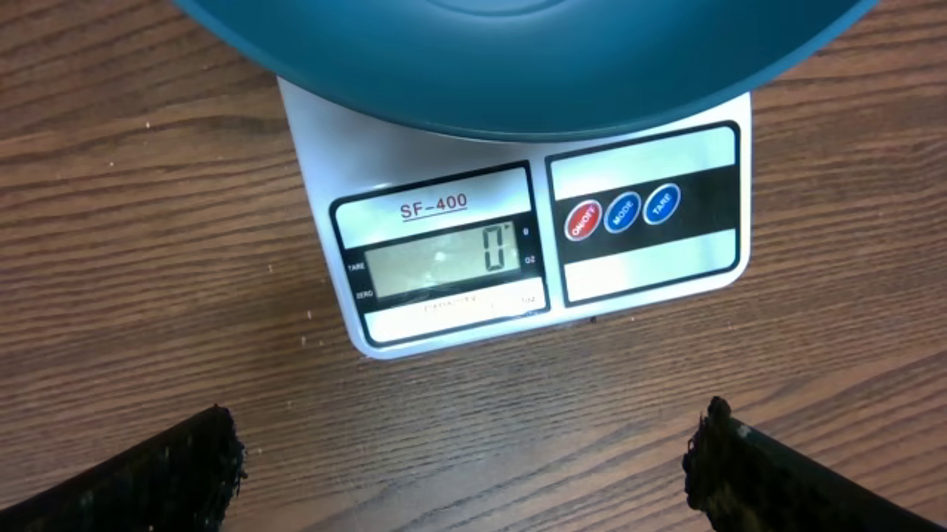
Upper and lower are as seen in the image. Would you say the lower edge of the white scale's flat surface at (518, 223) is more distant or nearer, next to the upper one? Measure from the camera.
more distant
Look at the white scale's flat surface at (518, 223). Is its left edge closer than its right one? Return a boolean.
true
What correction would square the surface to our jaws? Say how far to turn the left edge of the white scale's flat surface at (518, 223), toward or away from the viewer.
turn it 6° away from the viewer
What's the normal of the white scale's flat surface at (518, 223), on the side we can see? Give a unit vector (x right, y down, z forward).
(0.10, 0.31, -0.95)
